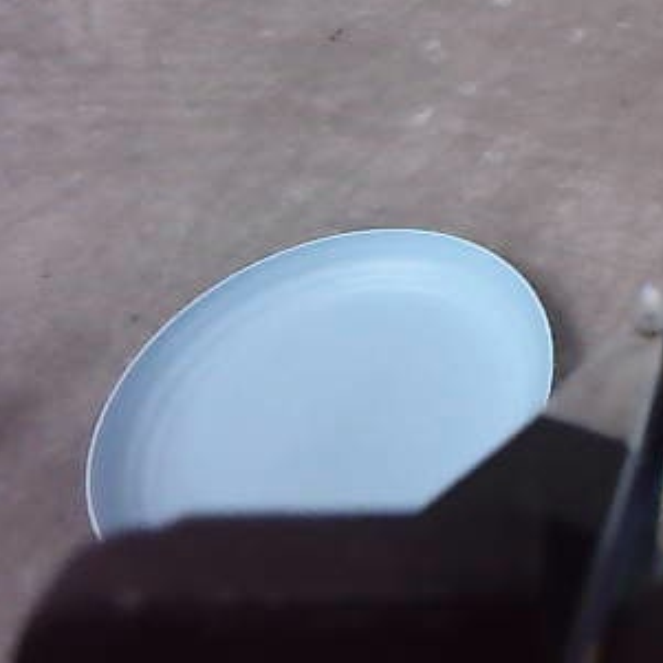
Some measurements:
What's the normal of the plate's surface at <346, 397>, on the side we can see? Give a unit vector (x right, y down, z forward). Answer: x=-0.28, y=-0.63, z=-0.72
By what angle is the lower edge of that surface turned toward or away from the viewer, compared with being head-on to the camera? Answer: 37° toward
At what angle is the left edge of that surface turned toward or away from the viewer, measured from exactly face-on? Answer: 20° away
